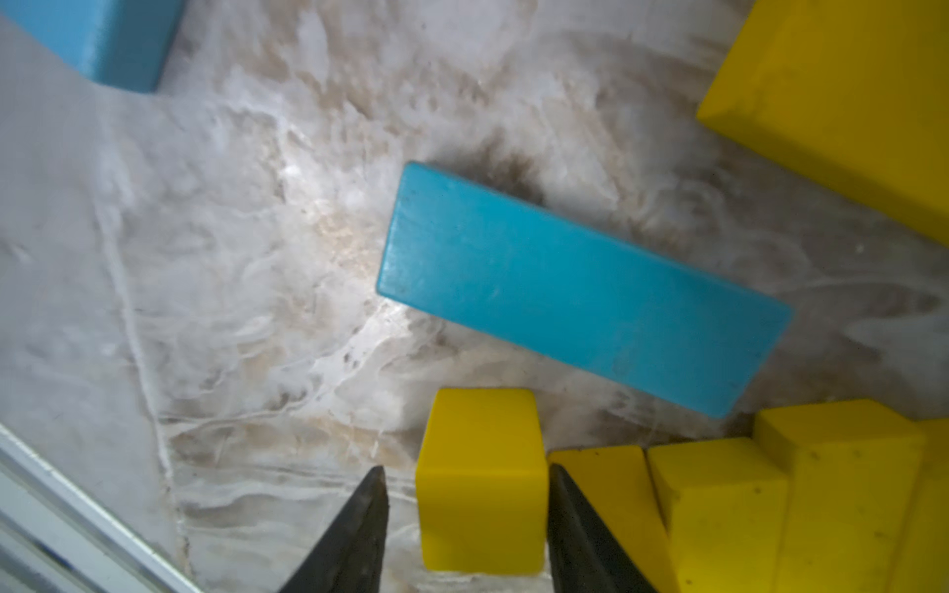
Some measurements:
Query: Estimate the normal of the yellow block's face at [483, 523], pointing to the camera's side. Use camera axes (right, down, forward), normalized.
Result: [-0.04, 0.31, -0.95]
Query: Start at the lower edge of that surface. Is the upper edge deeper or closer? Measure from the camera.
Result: Closer.
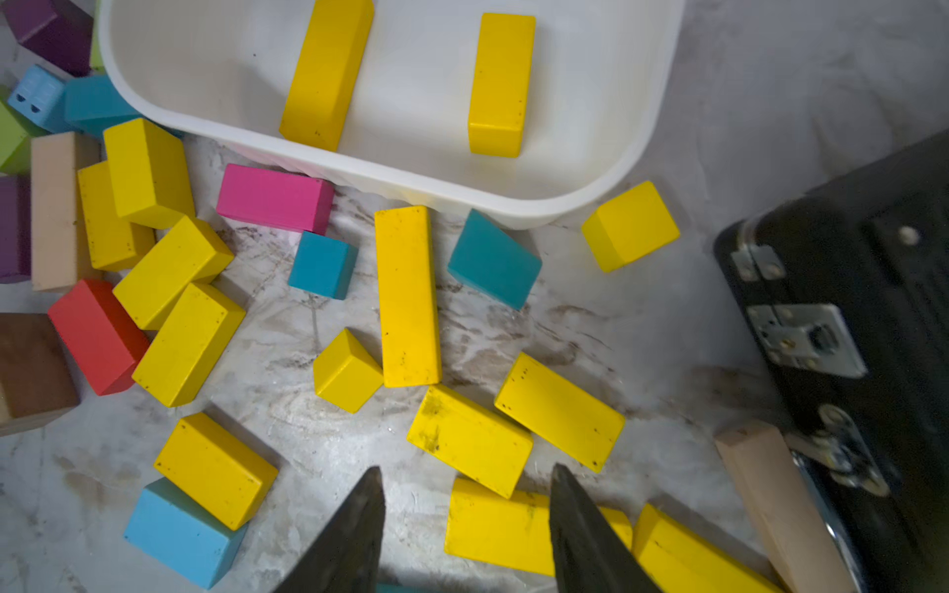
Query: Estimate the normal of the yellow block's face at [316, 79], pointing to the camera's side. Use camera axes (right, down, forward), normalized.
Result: [-0.09, -0.07, -0.99]
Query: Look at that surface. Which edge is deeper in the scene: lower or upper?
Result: Upper.
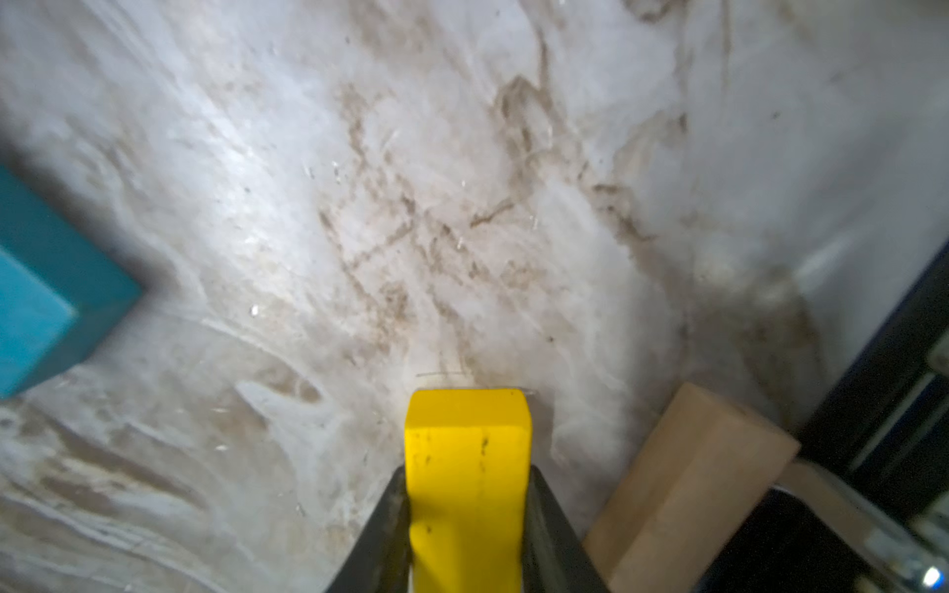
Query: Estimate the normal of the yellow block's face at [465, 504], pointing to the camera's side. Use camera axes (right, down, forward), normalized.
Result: [0.06, 0.22, -0.97]
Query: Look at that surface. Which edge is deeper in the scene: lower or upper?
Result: Lower.
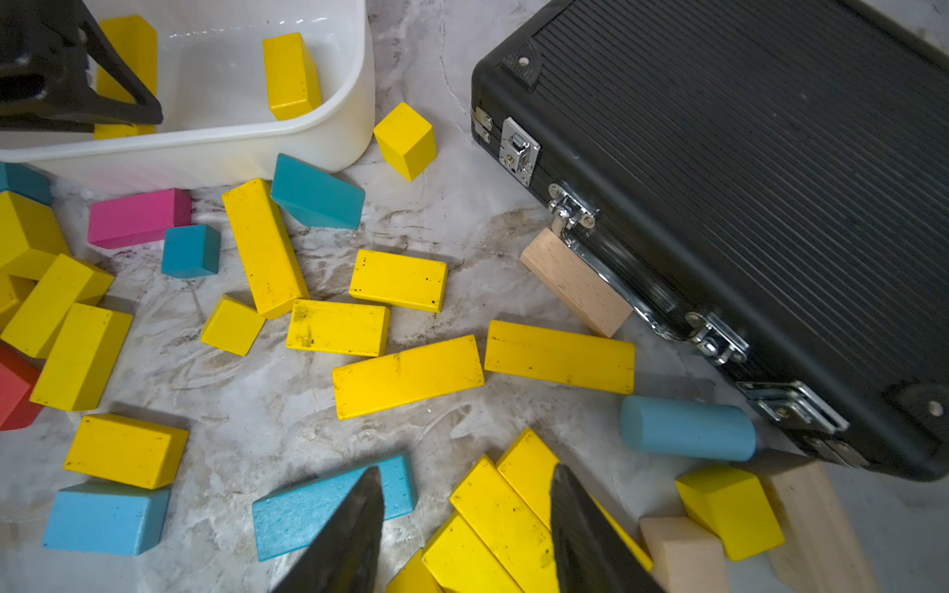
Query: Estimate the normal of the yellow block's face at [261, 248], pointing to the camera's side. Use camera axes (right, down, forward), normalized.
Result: [-0.02, -0.22, -0.97]
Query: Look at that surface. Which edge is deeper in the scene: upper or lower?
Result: Upper.
